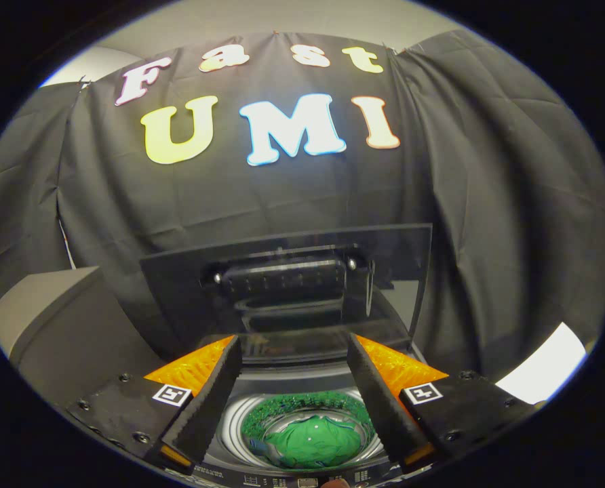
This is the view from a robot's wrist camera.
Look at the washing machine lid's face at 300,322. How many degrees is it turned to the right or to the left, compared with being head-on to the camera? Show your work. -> Normal (right, down, forward): [0.07, 0.32, -0.95]
Result: To the right by 5 degrees.
